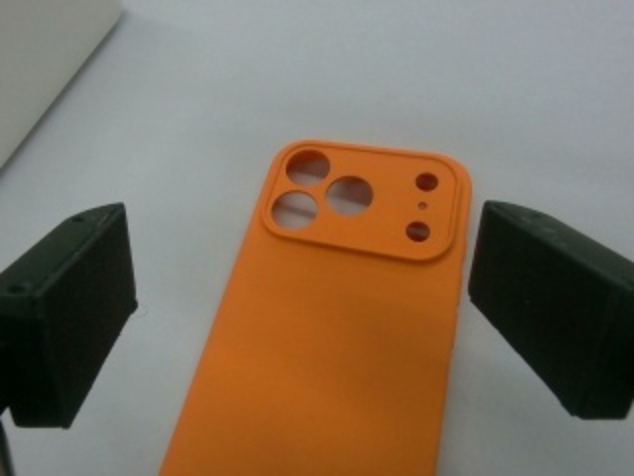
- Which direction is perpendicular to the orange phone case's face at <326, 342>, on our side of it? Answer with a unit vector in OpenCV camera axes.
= [-0.09, -0.47, -0.88]
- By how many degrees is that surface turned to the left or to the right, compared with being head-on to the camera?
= left by 4°
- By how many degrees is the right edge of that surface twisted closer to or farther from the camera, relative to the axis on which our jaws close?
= closer by 11°
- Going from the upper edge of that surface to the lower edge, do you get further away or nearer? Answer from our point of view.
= nearer
